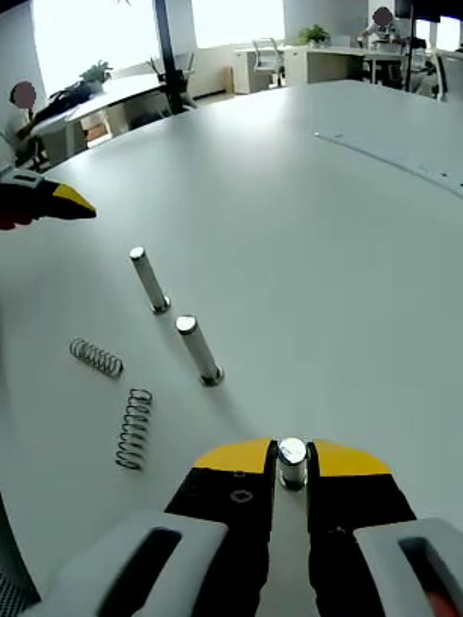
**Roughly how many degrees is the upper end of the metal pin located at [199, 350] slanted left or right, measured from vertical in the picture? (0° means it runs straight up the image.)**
Left by 26°

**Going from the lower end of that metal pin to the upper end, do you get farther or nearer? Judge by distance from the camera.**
Nearer

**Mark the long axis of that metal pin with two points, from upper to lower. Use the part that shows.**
[182, 315] and [216, 384]

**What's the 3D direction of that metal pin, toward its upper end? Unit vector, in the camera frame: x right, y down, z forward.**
(-0.19, -0.66, -0.73)

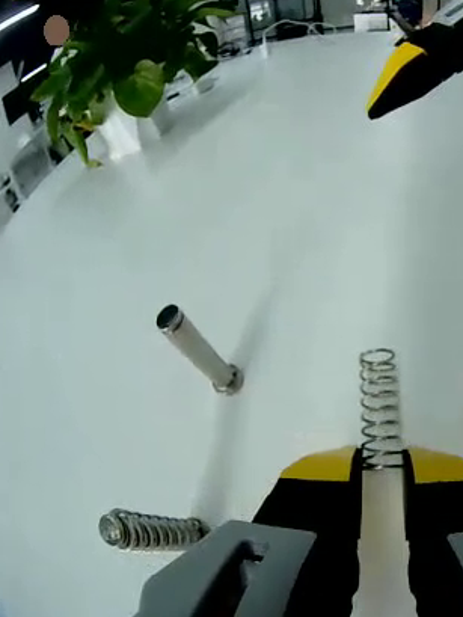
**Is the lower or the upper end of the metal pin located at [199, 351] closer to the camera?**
Upper

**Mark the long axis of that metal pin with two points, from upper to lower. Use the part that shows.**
[161, 310] and [239, 390]

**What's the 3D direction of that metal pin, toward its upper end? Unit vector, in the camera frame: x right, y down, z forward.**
(-0.37, -0.56, -0.74)

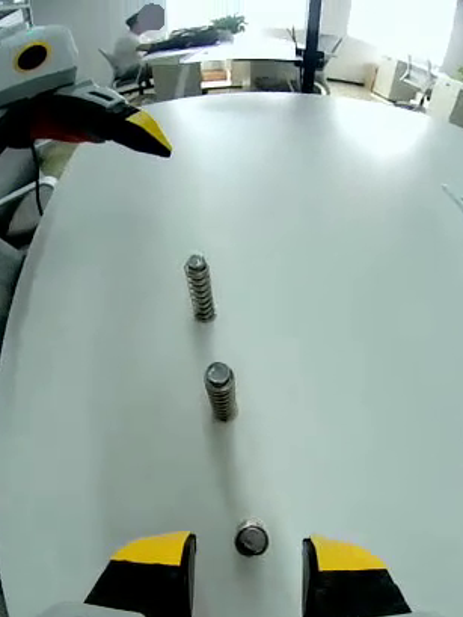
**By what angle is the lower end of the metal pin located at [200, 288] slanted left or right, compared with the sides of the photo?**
Right by 11°

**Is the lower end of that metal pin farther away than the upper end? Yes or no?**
Yes

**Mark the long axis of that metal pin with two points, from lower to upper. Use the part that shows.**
[206, 321] and [193, 254]

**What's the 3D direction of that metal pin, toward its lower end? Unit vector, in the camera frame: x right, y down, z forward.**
(0.05, 0.62, 0.78)

